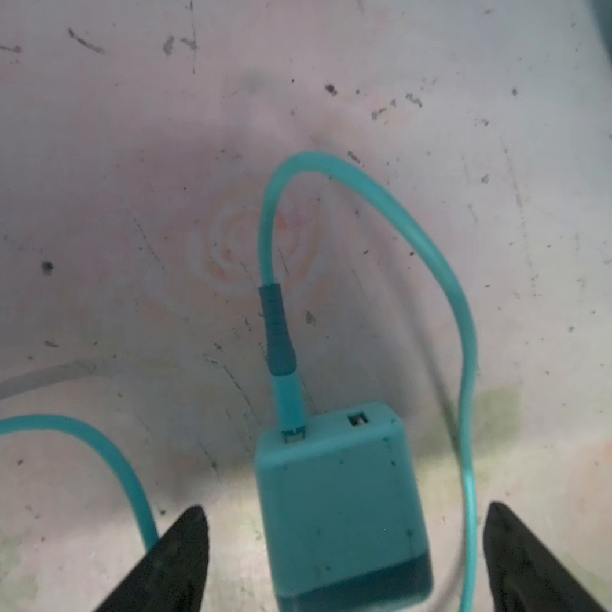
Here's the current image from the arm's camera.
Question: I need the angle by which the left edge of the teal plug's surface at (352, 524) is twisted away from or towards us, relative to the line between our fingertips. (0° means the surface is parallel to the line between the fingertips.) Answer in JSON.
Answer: {"direction": "towards", "degrees": 8}

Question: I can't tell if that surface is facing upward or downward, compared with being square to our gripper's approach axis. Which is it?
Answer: up

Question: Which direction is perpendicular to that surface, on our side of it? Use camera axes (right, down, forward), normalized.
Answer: x=0.06, y=-0.04, z=-1.00

